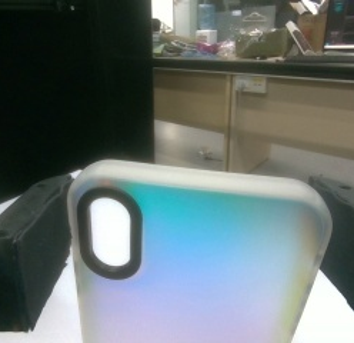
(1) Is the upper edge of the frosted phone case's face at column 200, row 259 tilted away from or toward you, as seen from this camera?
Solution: toward
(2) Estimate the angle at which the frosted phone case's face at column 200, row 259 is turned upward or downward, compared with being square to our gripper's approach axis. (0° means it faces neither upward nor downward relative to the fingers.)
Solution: 3° down
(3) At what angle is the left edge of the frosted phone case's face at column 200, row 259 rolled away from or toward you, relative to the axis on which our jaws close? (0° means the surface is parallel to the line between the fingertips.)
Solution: 5° away
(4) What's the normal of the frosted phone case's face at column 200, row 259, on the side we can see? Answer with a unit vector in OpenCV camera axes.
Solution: x=-0.04, y=0.35, z=-0.94
